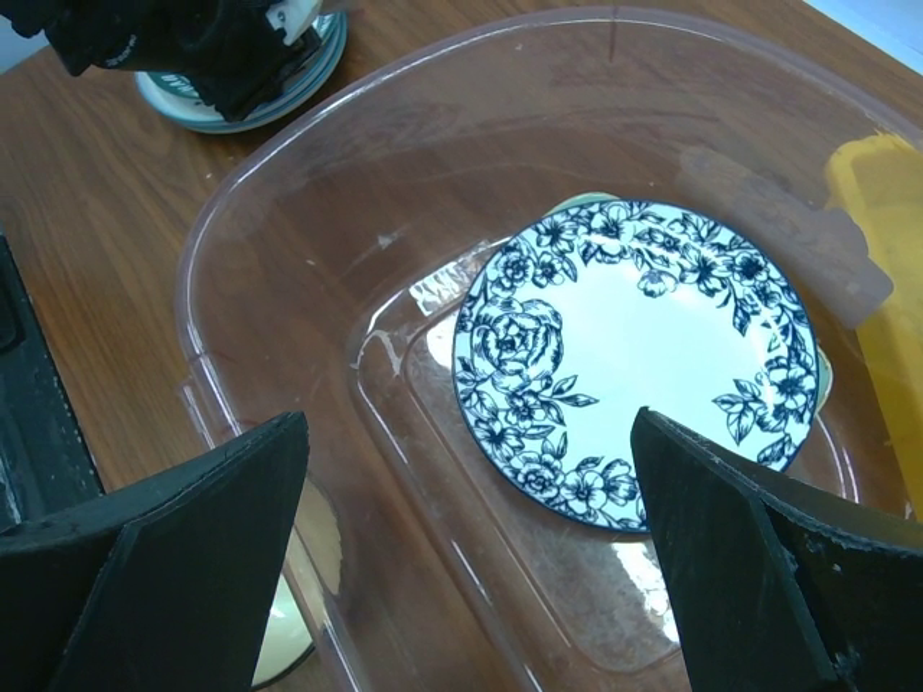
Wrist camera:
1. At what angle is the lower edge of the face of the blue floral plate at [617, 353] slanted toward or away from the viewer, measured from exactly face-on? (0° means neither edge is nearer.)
Toward by 22°.
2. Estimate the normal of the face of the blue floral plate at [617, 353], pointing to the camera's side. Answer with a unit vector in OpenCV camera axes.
[-0.14, -0.38, -0.91]
